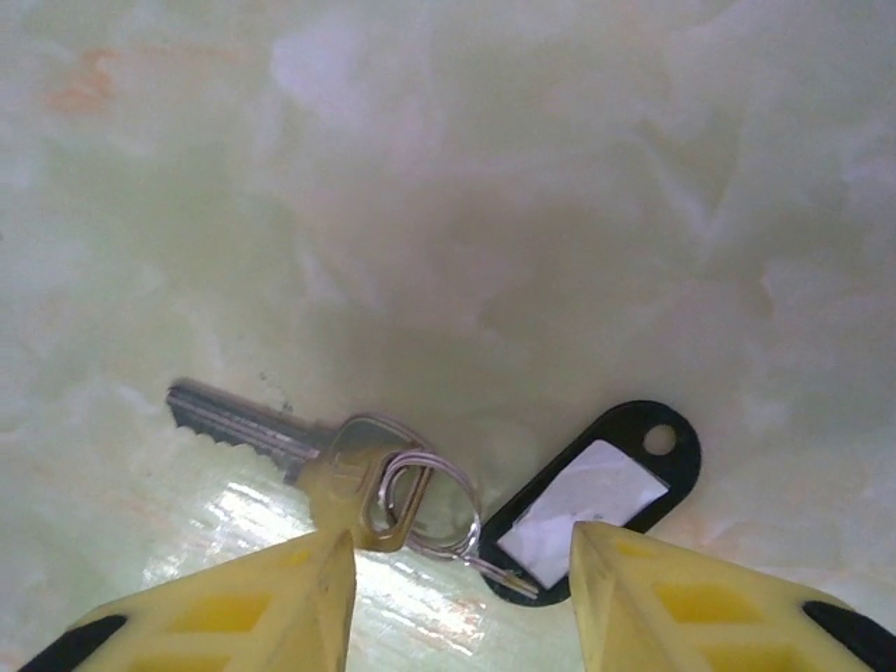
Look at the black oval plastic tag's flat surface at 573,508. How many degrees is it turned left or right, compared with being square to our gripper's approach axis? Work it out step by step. Normal (right, down, forward): x=-0.06, y=0.18, z=-0.98
Fingers: x=0.01, y=-0.42, z=0.91
Result: 3 degrees left
